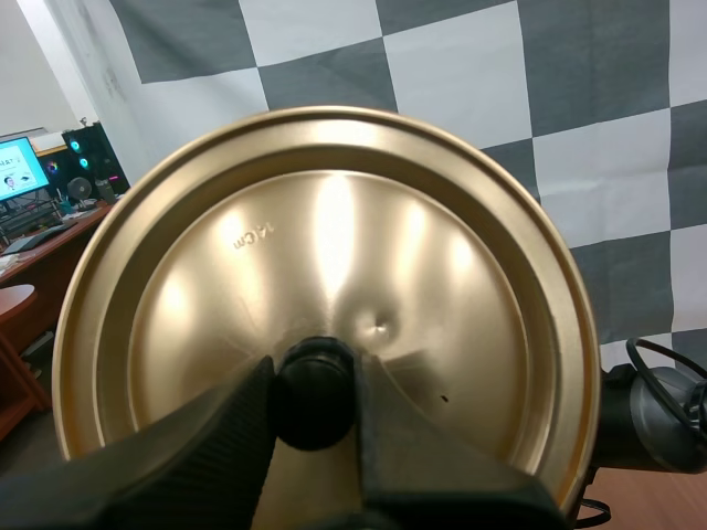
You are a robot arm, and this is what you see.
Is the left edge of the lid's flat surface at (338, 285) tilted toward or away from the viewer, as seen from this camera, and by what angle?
away by 3°

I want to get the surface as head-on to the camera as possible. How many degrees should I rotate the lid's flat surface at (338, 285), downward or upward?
0°

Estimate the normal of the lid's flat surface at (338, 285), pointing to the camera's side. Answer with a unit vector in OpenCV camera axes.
(-0.01, -0.06, -1.00)

